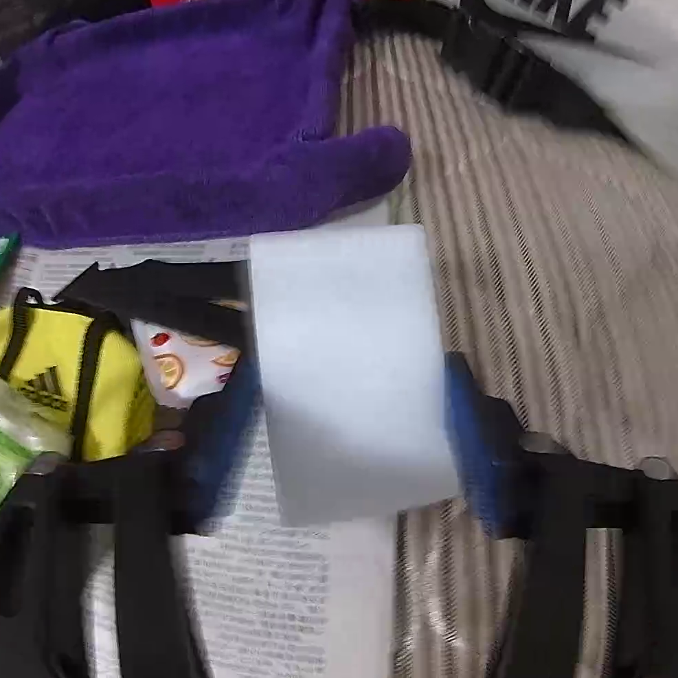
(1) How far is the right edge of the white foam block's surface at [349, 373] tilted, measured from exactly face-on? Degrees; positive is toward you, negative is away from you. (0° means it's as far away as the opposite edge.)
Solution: -3
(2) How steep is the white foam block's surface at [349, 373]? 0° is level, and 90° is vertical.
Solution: 23 degrees
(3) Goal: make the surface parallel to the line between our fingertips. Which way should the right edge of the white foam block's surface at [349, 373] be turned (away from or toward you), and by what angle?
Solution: turn it 3 degrees toward me
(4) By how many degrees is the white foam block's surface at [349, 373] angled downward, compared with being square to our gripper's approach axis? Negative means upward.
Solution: -26
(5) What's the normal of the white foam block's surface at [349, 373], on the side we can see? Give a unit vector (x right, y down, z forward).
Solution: (0.03, 0.00, -1.00)
